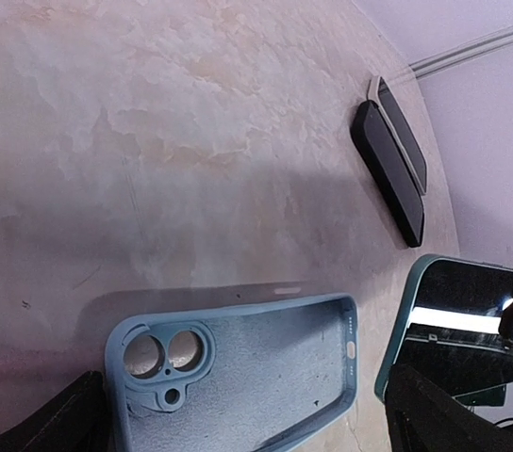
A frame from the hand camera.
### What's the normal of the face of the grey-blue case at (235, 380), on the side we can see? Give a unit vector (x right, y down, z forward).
[0.70, -0.18, -0.69]

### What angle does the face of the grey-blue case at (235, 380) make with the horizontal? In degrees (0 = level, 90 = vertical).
1°.

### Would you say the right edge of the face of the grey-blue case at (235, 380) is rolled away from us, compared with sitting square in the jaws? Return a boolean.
True

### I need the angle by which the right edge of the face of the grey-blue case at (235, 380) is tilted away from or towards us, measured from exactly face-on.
Away by 42°.

